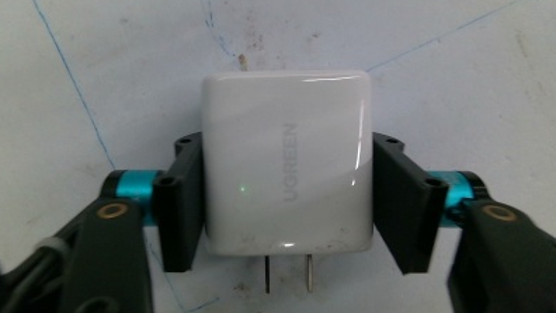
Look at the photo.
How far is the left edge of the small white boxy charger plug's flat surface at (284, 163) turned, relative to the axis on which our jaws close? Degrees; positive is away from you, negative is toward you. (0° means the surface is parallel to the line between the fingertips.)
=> 0
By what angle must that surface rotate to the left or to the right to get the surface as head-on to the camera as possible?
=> turn it 5 degrees left
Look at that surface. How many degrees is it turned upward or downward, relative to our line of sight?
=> 4 degrees down
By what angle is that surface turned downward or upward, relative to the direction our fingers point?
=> 15 degrees up
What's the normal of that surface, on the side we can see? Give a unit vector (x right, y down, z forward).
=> [0.07, 0.05, -1.00]
